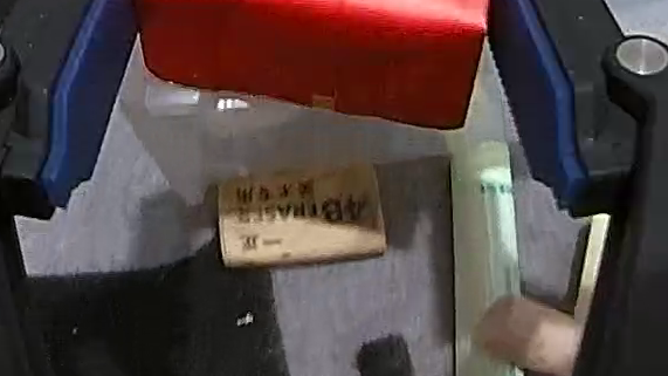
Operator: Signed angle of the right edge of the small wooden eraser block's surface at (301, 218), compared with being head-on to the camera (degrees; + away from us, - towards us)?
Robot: 0
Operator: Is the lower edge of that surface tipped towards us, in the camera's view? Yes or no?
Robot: Yes
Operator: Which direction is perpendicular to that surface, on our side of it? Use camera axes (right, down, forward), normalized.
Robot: (0.04, -0.20, -0.98)
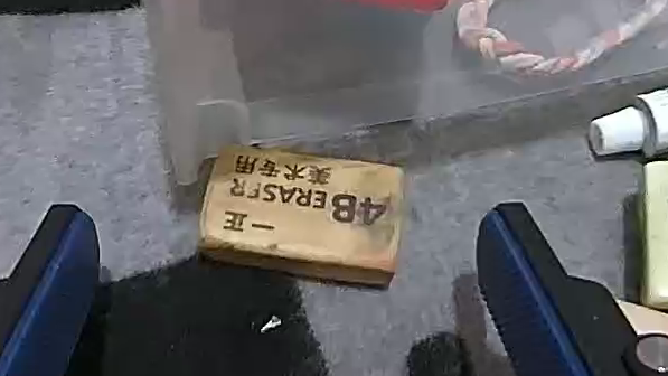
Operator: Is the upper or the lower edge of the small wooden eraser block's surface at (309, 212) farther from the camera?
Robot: Upper
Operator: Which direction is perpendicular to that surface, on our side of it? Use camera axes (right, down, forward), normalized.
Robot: (0.10, -0.43, -0.90)
